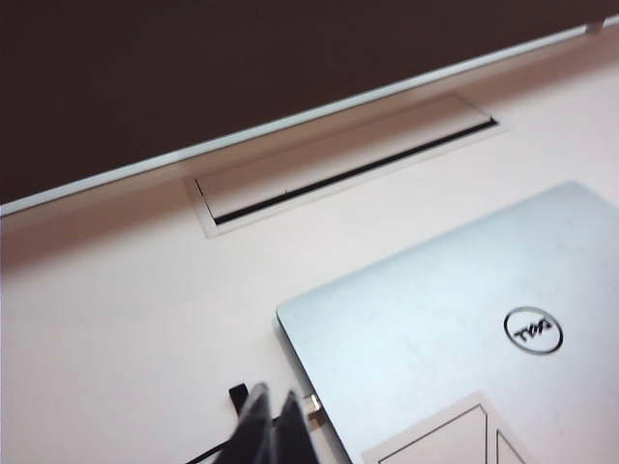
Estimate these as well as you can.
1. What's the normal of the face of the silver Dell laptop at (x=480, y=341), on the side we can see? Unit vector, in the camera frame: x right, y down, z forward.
(-0.10, -0.71, -0.69)
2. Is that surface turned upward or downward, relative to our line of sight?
Up.
